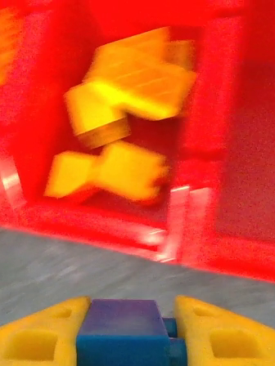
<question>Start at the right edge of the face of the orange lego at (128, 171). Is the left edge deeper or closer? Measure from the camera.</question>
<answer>deeper</answer>
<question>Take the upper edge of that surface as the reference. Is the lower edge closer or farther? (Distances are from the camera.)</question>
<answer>closer</answer>
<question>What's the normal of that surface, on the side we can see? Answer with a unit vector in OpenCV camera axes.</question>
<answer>(-0.17, -0.24, -0.96)</answer>
